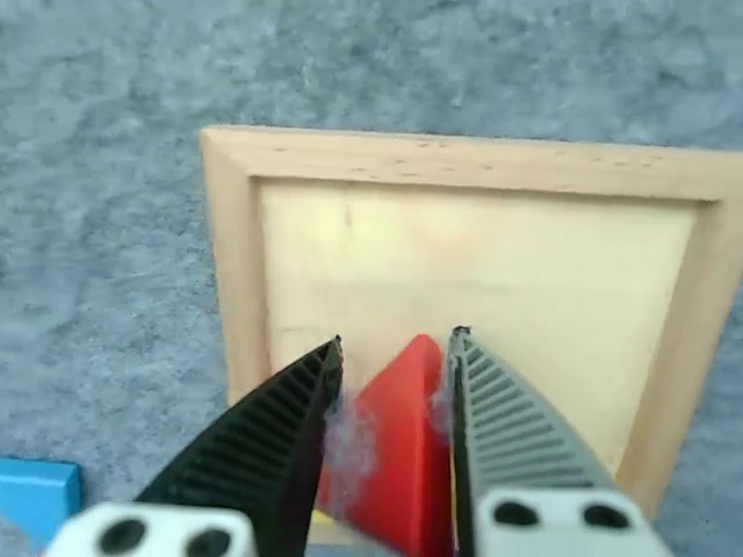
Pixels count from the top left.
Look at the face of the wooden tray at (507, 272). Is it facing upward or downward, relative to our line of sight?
Downward.
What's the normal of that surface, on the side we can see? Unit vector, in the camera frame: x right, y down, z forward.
[-0.03, 0.39, -0.92]
